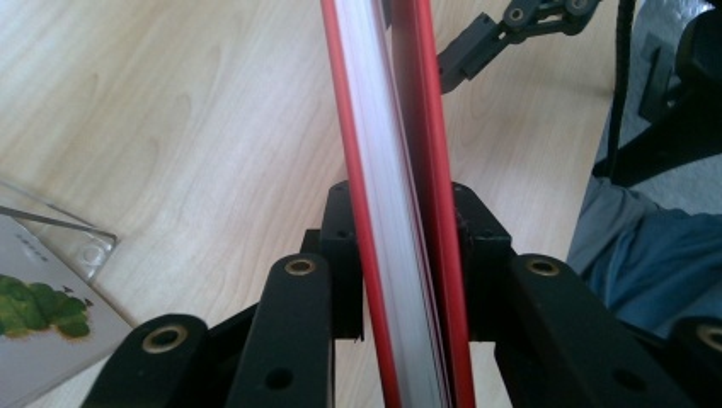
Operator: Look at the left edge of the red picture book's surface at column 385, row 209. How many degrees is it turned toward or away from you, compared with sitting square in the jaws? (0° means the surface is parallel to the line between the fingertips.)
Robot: toward me by 3 degrees
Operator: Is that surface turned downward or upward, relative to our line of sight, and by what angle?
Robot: downward by 4 degrees
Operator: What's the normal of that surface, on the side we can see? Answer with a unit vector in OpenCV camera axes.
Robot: (0.06, 0.05, -1.00)
